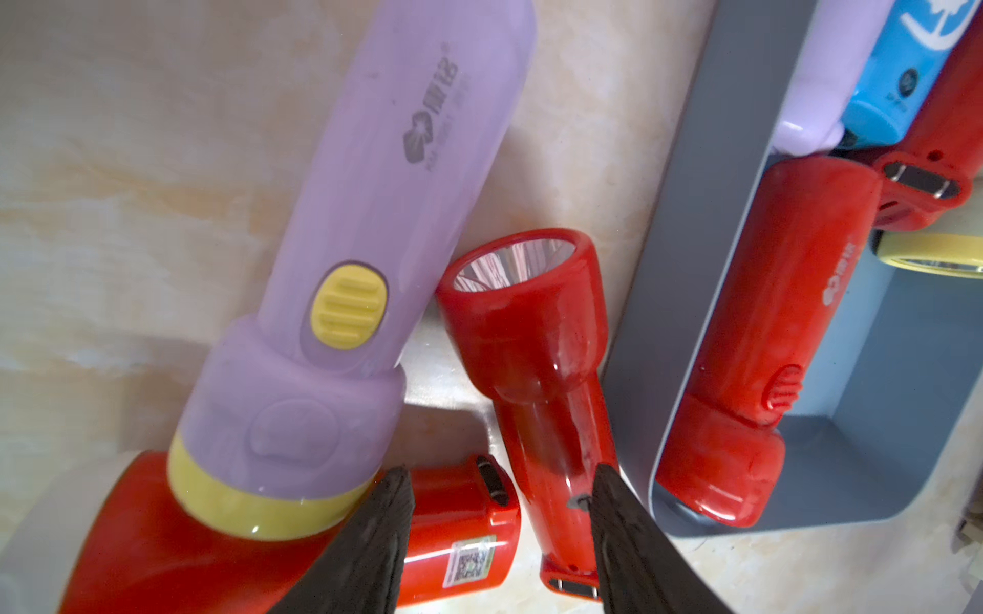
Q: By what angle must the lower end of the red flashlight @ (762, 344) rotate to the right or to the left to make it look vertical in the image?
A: turn it right by 21°
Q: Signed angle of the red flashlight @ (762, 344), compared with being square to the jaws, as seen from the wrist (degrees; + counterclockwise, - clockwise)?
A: -21
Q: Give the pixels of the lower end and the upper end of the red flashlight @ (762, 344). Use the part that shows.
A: (699, 512) and (832, 156)
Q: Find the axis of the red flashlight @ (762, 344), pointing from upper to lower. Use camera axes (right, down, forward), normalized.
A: x=-0.33, y=0.94, z=0.09
